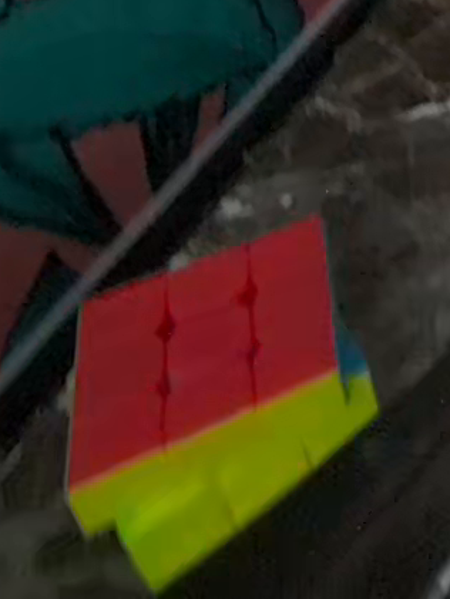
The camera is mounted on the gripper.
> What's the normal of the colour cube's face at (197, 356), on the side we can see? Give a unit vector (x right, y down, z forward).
(-0.23, -0.59, -0.77)
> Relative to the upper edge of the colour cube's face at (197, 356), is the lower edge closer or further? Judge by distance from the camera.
Closer
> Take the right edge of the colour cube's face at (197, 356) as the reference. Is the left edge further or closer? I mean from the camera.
Further
